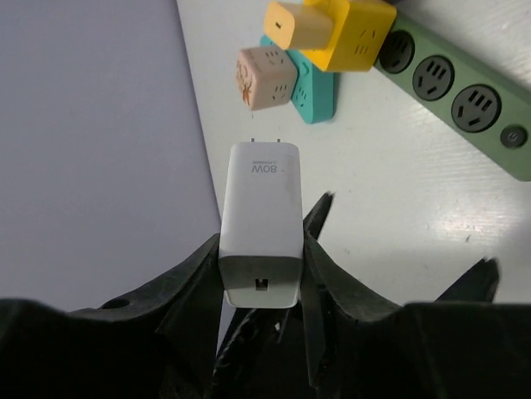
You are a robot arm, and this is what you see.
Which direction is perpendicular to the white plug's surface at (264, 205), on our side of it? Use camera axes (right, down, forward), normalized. (-0.02, -0.64, -0.77)
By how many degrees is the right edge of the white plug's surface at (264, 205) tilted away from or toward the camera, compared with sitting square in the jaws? 1° away
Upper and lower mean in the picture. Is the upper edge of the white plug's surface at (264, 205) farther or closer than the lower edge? farther
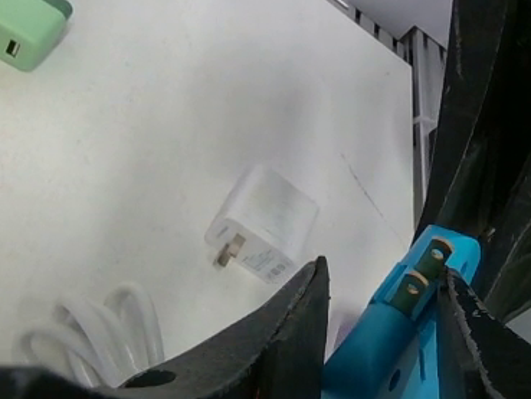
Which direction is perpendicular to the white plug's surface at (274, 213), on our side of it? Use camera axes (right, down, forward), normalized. (0.52, -0.49, -0.69)
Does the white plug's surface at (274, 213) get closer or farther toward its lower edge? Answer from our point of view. closer
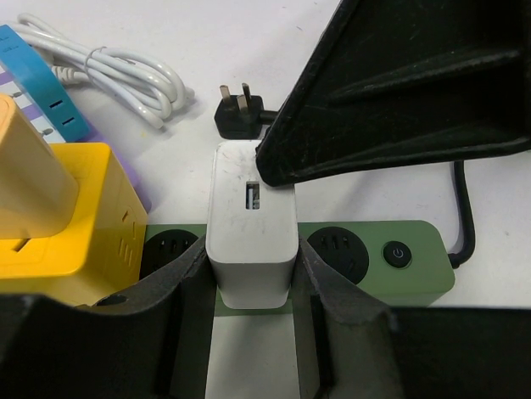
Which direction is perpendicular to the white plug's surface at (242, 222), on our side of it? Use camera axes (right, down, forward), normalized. (0.03, -0.56, -0.83)
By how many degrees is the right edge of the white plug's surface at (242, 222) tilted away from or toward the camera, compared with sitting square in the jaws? 2° away
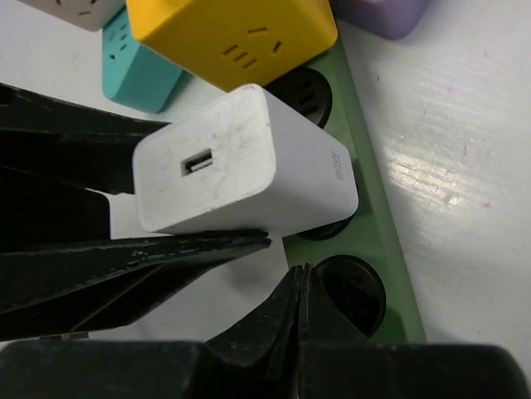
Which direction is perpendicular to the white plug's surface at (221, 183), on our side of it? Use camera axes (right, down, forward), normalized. (-0.55, -0.13, -0.83)
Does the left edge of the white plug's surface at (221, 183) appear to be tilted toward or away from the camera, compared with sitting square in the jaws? away
